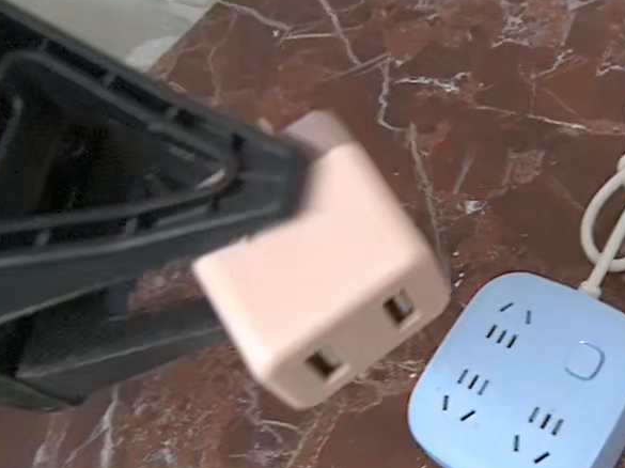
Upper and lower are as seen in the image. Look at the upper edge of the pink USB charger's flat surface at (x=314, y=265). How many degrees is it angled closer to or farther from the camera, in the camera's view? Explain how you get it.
Normal (right, down, forward): x=-0.34, y=-0.44, z=-0.83
Result: Farther by 26 degrees

